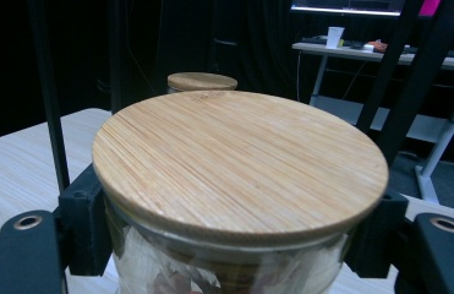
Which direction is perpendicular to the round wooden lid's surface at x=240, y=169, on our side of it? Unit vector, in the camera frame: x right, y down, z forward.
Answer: x=0.09, y=-0.85, z=-0.52
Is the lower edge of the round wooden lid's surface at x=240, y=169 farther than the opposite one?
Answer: No
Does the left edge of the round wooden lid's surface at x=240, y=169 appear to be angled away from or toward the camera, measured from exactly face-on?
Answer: Toward
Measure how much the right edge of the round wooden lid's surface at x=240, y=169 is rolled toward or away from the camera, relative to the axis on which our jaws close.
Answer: Away by 1°
